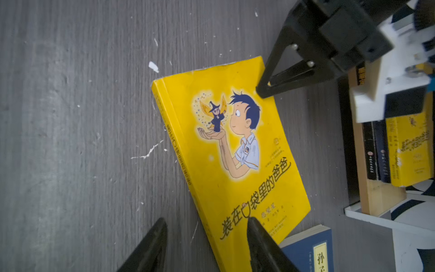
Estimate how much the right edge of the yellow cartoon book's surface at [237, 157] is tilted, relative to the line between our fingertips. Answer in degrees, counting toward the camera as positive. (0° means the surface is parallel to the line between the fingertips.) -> -26
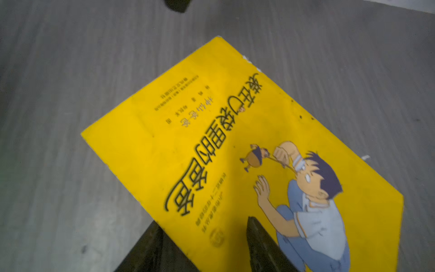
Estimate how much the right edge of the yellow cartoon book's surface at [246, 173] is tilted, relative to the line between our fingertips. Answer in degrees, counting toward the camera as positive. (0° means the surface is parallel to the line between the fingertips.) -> -11
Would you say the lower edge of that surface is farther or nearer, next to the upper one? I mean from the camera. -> Nearer.
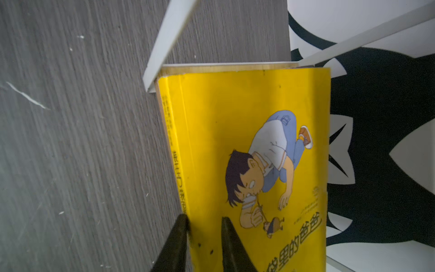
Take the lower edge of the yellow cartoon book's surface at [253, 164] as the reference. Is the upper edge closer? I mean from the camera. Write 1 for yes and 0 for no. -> 1
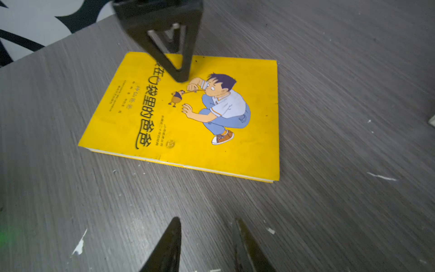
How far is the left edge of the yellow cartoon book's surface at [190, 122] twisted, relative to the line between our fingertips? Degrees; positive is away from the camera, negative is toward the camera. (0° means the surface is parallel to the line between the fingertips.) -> 5
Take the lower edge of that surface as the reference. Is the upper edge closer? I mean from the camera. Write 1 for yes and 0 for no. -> 0
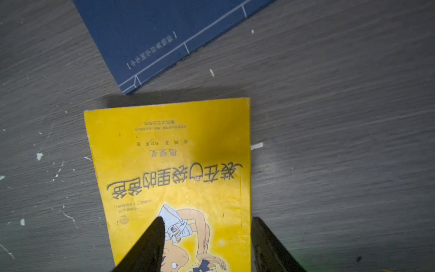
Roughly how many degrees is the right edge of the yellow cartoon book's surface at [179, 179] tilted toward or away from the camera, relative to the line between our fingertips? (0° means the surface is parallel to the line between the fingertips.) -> 8° toward the camera.
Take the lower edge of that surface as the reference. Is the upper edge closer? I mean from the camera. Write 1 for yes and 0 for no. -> 1
